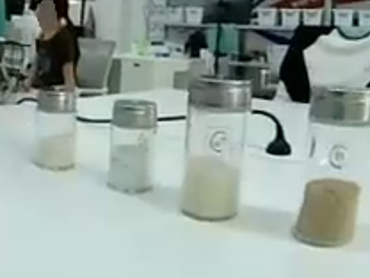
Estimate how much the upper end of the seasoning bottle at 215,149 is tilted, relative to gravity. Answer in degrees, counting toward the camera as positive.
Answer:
0
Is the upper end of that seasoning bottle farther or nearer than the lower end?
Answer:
nearer
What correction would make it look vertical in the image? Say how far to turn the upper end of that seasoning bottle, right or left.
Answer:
turn it left by 6 degrees
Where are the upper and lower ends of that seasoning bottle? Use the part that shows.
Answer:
221,78 and 207,219
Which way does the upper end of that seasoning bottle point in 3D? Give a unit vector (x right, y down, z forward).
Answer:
[0.08, -0.97, -0.23]
